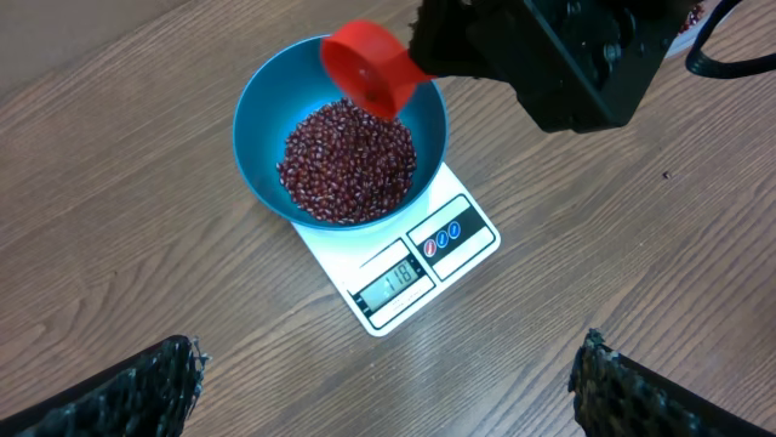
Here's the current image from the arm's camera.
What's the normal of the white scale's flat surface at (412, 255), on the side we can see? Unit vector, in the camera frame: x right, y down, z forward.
(0.07, -0.17, -0.98)
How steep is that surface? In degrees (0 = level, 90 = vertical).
6°.
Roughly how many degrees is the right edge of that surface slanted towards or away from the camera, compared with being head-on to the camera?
Away by 7°.
